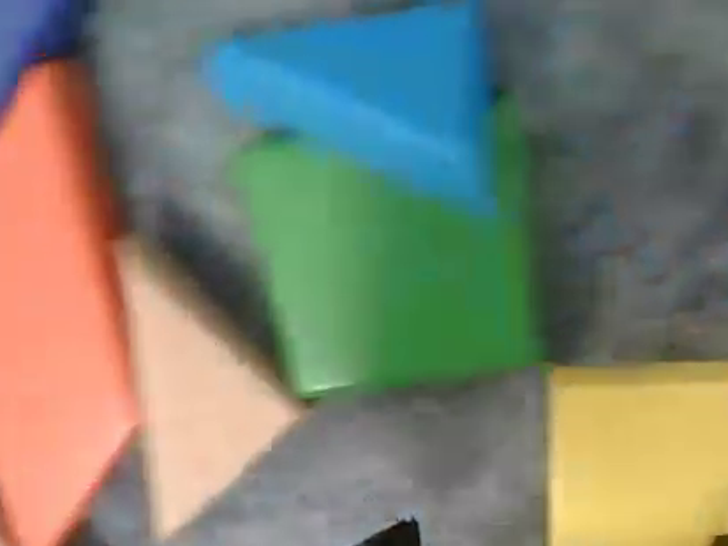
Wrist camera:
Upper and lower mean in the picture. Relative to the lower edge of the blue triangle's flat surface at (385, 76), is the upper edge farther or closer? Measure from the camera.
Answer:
Farther.
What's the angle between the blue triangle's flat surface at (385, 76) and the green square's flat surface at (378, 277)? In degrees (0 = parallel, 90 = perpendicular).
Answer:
29°.
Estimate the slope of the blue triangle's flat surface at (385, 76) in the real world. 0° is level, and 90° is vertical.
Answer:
30°.
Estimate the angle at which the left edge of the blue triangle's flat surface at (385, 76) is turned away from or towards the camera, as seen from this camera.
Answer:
Away from the camera by 5°.
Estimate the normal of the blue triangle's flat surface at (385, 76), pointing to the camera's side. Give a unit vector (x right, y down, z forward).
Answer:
(-0.11, -0.24, -0.97)
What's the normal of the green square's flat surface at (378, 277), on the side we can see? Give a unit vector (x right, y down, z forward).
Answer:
(-0.18, 0.26, -0.95)
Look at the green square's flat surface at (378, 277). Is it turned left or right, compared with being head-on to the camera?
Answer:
Left.
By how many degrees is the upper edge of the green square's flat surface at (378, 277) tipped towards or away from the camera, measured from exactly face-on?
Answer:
Towards the camera by 16°.
